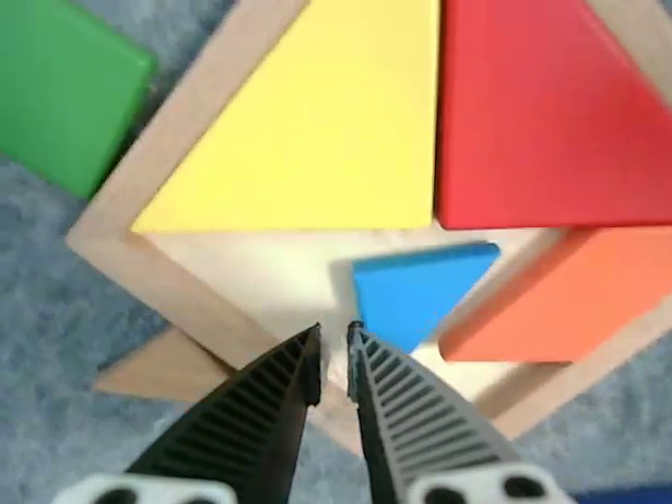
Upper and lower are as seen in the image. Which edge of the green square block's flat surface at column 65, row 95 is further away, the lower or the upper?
Lower.
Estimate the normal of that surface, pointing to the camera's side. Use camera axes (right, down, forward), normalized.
(-0.07, 0.40, -0.91)
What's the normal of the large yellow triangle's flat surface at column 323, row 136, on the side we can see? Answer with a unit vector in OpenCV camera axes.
(-0.10, 0.40, -0.91)
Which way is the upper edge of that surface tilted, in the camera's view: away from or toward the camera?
Toward.
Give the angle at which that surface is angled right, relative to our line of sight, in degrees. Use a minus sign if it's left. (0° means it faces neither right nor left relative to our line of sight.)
-7
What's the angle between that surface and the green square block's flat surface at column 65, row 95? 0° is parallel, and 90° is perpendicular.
2 degrees.
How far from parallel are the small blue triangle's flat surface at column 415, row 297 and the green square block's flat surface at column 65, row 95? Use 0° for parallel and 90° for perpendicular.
1 degree.
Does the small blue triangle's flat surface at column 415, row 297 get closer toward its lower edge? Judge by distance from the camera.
No.
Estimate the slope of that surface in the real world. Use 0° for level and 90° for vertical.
2 degrees.
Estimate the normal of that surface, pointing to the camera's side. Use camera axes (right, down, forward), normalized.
(-0.05, 0.42, -0.91)
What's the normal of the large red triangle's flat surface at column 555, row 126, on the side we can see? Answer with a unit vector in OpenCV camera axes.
(-0.06, 0.39, -0.92)
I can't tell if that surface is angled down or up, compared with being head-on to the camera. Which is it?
Down.
